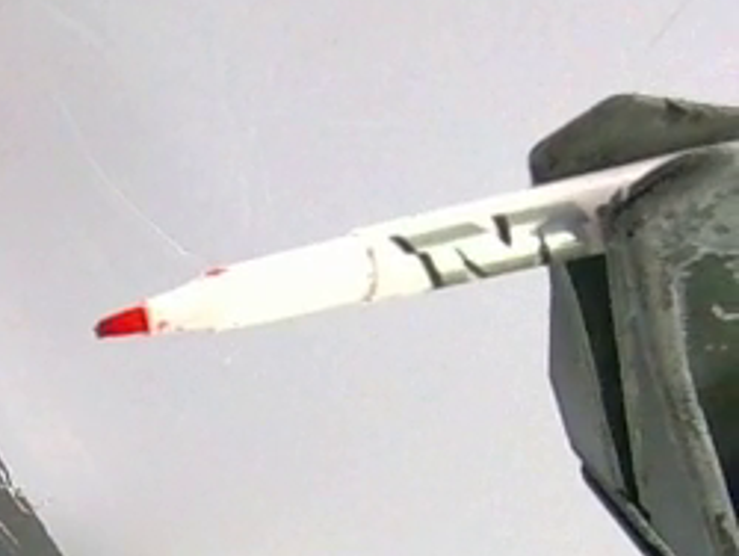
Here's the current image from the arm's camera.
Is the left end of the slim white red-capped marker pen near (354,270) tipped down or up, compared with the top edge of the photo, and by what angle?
13° down
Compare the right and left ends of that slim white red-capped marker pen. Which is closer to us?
Left
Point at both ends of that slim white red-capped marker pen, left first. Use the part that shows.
(95,331) and (674,193)
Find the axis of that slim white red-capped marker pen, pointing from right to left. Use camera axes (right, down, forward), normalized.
x=-0.89, y=0.16, z=-0.43
